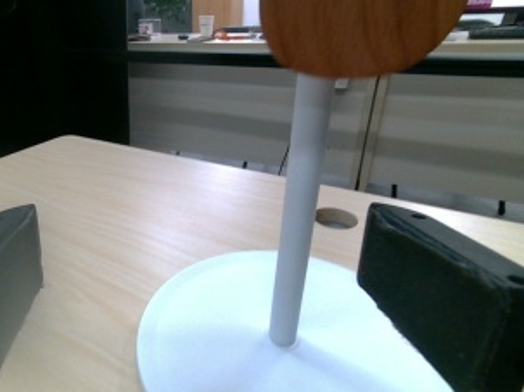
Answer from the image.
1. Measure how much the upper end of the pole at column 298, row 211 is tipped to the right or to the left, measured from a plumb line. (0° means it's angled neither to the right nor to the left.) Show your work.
Ends: upper column 316, row 75; lower column 280, row 346
Axis, lower to upper (right, down, forward): (0.07, -0.90, -0.44)
Up: (0.04, -0.91, -0.41)
Result: to the right by 2°
